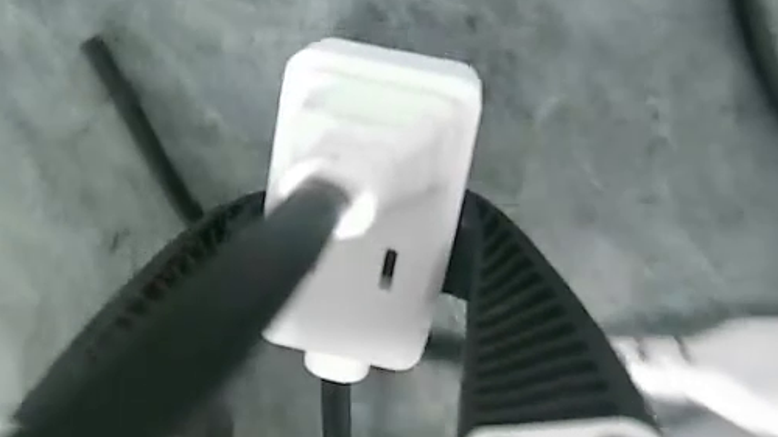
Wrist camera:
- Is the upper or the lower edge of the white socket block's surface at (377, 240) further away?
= the lower edge
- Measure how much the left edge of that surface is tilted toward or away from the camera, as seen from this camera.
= 1° away from the camera
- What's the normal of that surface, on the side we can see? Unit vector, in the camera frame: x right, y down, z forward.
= [-0.01, 0.33, -0.94]
